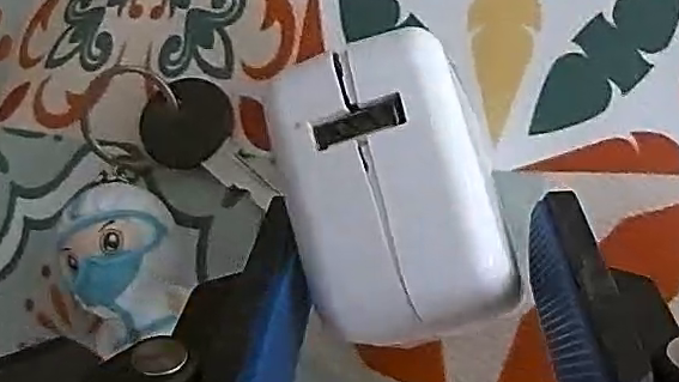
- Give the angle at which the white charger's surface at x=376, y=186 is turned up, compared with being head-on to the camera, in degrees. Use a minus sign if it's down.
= 10
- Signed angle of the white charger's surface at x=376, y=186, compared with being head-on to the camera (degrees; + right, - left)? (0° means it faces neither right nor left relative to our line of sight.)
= -12
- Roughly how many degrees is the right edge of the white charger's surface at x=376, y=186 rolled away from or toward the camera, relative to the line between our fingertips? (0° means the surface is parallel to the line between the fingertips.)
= 9° toward
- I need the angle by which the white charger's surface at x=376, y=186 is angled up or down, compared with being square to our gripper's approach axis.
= 37° up
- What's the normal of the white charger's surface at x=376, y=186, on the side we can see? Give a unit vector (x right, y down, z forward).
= x=-0.25, y=-0.16, z=-0.95
